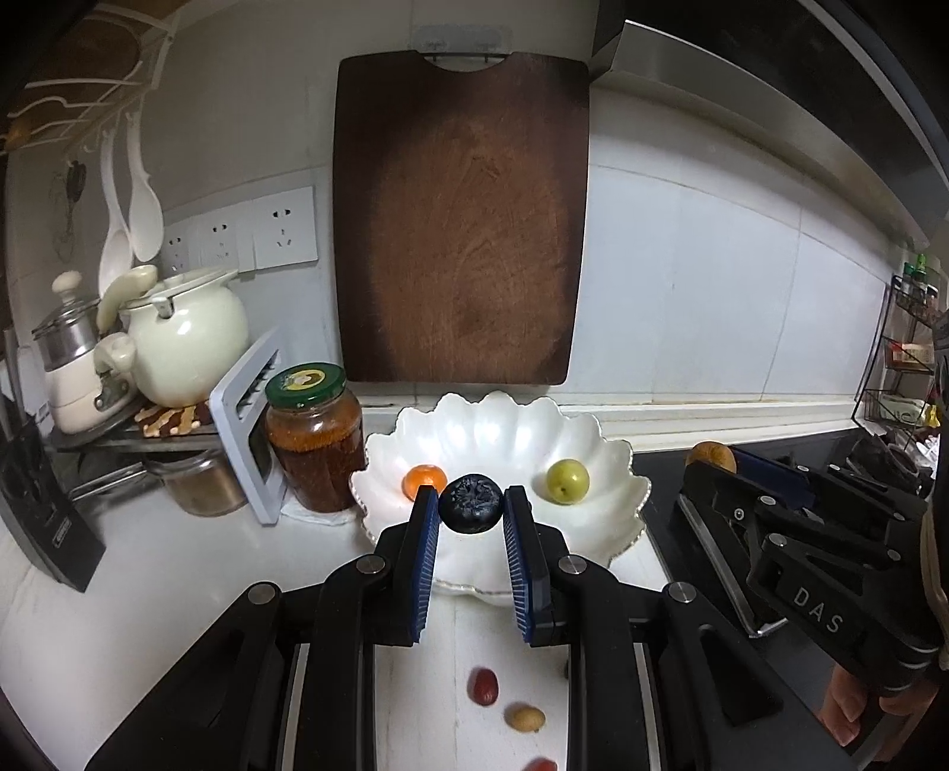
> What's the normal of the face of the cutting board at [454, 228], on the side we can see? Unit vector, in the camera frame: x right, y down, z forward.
[0.04, 0.45, -0.89]
